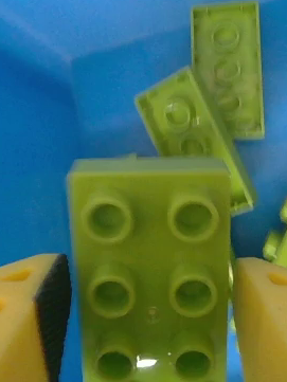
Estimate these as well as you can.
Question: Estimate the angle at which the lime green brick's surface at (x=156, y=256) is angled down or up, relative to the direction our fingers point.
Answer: up by 18°

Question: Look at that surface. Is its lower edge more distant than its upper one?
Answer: yes

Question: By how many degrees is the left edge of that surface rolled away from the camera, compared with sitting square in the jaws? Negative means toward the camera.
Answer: 2

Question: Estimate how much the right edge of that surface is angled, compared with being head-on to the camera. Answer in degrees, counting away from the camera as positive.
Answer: -1

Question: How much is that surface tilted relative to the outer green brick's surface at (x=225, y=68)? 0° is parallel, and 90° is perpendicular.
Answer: 22°

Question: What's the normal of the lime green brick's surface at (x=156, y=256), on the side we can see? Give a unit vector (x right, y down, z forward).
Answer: [-0.04, 0.30, -0.95]

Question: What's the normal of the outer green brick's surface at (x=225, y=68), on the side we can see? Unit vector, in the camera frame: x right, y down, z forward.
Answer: [-0.25, -0.02, -0.97]

